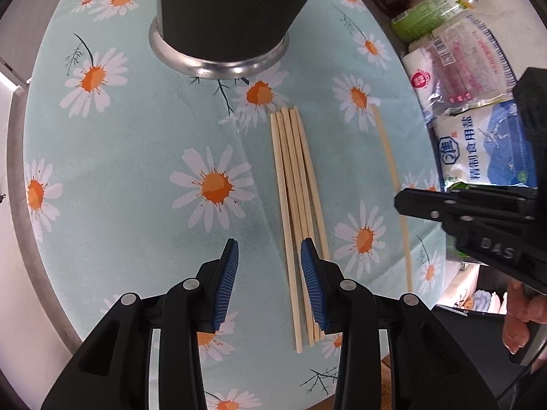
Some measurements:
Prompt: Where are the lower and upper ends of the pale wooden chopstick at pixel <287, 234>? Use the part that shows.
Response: <299, 353> and <272, 113>

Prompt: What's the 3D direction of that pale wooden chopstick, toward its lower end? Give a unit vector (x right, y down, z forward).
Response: [0.12, 0.99, 0.07]

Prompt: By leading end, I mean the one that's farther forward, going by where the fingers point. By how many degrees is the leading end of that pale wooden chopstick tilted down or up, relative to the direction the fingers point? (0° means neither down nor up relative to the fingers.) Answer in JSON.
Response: {"direction": "up", "degrees": 75}

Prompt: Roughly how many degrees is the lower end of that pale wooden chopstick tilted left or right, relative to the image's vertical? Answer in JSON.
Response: {"direction": "right", "degrees": 6}

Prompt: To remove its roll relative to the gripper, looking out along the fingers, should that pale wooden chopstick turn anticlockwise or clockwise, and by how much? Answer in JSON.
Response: {"turn": "clockwise", "degrees": 8}

